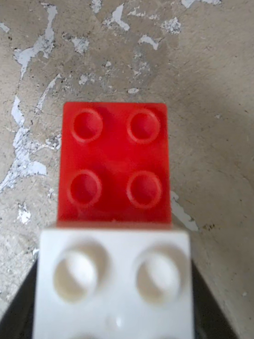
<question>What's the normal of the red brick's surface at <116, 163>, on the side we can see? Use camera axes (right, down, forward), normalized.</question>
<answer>(0.04, -0.14, -0.99)</answer>
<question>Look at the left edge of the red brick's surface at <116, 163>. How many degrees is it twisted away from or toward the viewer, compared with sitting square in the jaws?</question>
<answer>1° away from the viewer</answer>
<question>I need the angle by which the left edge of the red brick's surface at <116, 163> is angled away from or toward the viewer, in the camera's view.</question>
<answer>0°</answer>
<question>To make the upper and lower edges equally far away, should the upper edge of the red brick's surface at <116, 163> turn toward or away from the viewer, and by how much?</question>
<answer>Turn it 9° toward the viewer</answer>
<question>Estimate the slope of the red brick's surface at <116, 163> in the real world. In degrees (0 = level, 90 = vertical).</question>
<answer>7°</answer>
